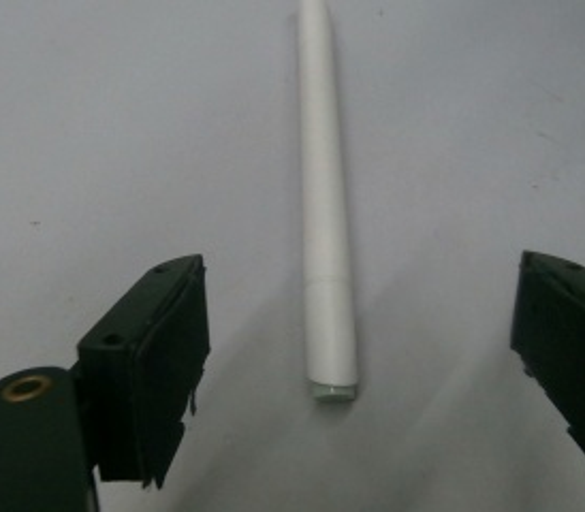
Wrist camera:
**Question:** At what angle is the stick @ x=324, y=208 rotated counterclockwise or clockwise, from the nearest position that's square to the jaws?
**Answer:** 3 degrees counterclockwise

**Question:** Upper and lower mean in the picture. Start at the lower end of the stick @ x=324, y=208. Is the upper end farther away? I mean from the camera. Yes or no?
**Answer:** yes

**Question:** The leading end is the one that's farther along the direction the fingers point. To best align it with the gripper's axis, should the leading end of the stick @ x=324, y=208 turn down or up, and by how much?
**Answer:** turn it 46 degrees down

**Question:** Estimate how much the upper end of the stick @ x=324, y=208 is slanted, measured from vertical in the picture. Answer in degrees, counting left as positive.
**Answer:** 3

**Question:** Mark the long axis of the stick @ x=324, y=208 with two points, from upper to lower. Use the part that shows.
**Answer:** x=312, y=0 and x=335, y=400

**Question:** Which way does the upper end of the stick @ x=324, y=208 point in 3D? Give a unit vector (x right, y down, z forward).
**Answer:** x=-0.02, y=-0.89, z=0.45

